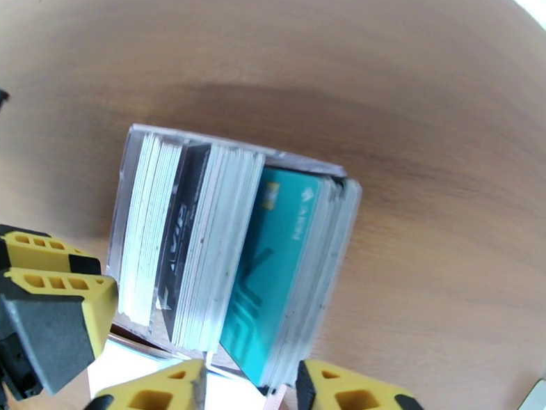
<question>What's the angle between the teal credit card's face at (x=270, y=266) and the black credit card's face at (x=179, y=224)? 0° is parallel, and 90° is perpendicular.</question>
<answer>2 degrees</answer>
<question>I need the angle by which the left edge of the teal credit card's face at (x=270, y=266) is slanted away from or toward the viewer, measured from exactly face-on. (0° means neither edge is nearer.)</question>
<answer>48 degrees away</answer>
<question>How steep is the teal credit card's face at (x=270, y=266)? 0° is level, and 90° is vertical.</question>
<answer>50 degrees</answer>
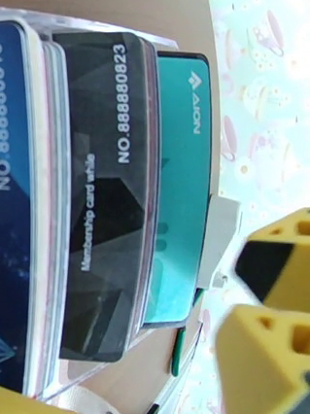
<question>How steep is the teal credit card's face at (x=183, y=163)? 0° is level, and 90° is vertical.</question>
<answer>55 degrees</answer>
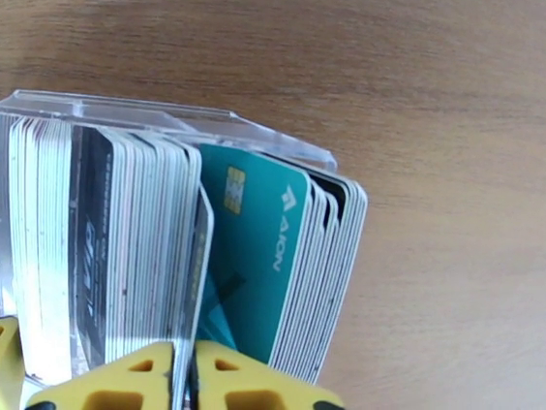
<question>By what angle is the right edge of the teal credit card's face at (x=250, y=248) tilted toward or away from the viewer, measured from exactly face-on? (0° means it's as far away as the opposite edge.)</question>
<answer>51 degrees toward</answer>
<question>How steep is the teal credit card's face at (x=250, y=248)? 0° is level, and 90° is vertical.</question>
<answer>56 degrees</answer>
